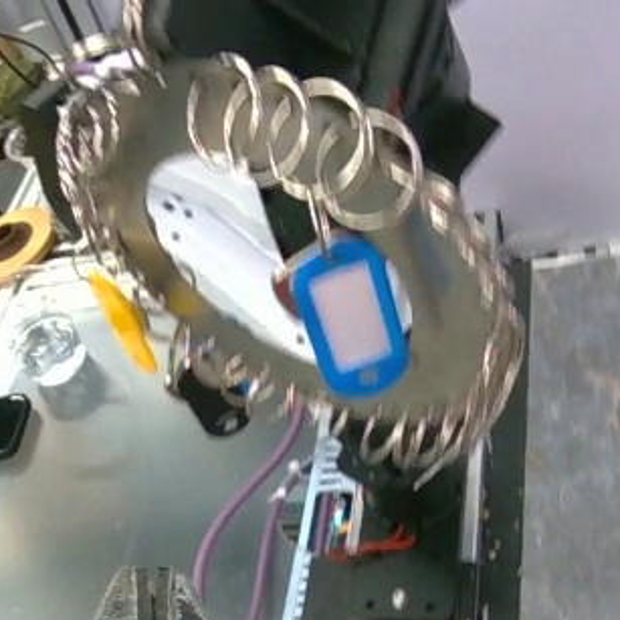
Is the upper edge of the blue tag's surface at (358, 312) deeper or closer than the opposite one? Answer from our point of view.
Closer

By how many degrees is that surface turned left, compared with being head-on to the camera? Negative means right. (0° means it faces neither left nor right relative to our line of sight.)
1

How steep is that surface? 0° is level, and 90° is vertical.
87 degrees

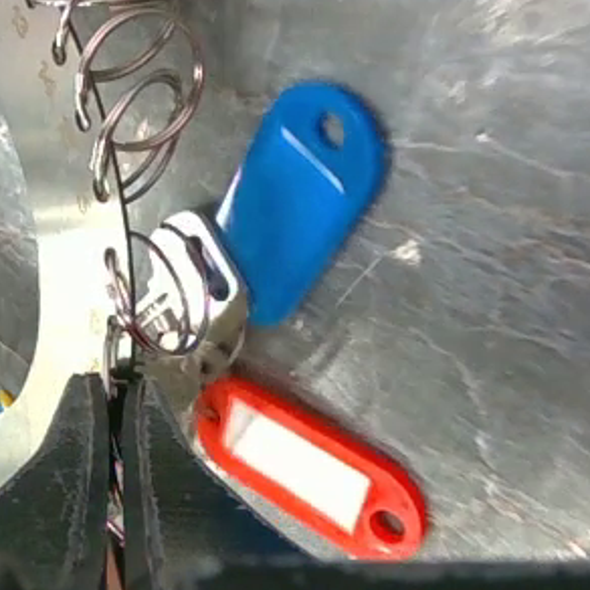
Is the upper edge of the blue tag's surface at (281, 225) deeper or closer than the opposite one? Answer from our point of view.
Closer

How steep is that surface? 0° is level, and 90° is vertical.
1 degree

